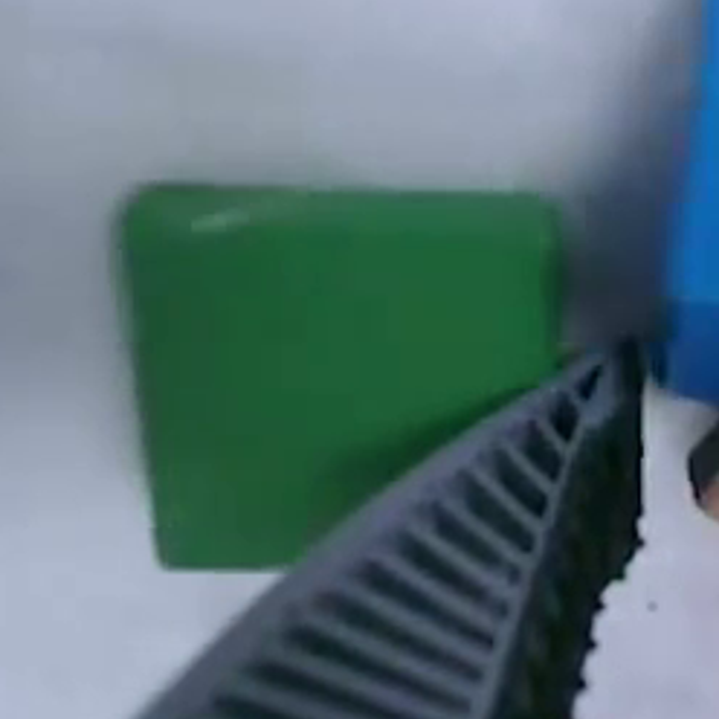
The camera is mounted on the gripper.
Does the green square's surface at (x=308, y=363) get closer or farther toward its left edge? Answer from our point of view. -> farther
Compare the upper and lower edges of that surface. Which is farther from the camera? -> lower
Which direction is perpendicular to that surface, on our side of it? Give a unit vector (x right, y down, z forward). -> x=-0.23, y=0.49, z=-0.84
